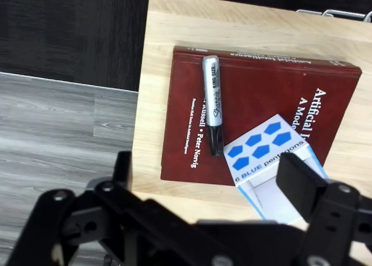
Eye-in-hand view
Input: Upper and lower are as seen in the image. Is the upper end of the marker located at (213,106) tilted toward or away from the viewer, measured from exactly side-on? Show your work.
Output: Ends: upper (210,55); lower (216,156)
Axis, lower to upper (right, down, forward): x=-0.11, y=-0.88, z=-0.45
Result: toward
